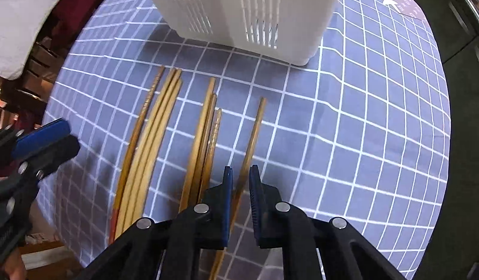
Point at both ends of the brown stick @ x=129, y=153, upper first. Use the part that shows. x=163, y=66 and x=111, y=244
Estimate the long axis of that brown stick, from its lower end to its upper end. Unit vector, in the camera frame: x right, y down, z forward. [0.31, -0.95, 0.11]
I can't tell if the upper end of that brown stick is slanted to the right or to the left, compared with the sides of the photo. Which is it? To the right.
